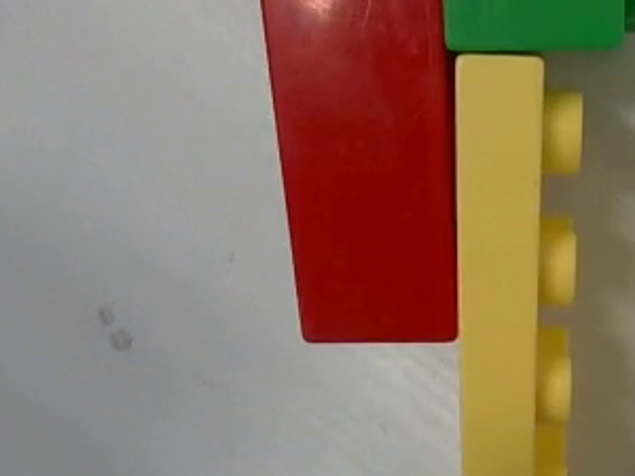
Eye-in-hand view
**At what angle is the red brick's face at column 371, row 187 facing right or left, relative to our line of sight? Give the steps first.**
Normal (right, down, forward): [-0.23, 0.15, -0.96]
Result: left by 10 degrees

